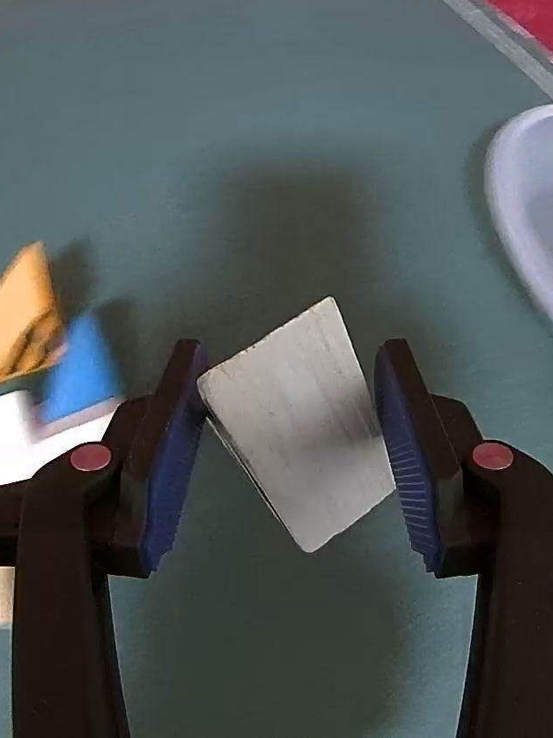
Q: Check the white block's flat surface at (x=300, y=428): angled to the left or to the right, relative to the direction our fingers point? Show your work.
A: Normal (right, down, forward): [0.42, 0.17, -0.89]
Fingers: [0.02, -0.53, 0.85]
Result: right
